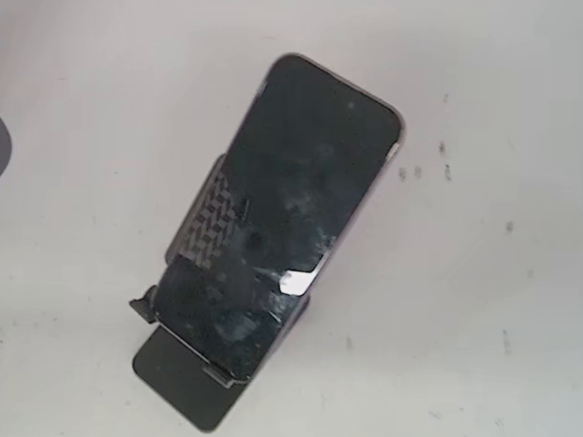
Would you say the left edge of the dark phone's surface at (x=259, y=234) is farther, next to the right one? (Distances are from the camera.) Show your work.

Normal (right, down, forward): (-0.24, 0.04, -0.97)
Result: yes

